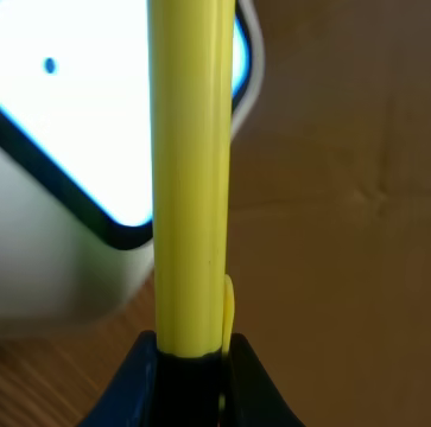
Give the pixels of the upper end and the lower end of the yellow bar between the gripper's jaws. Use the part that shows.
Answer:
(191, 0) and (191, 356)
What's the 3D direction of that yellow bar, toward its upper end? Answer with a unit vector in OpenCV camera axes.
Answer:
[0.02, -0.94, -0.34]
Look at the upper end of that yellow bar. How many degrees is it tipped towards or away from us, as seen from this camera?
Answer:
19° towards
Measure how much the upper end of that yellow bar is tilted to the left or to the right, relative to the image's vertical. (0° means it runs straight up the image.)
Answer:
0°
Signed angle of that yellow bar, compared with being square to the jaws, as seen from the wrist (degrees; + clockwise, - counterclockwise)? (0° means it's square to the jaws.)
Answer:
0
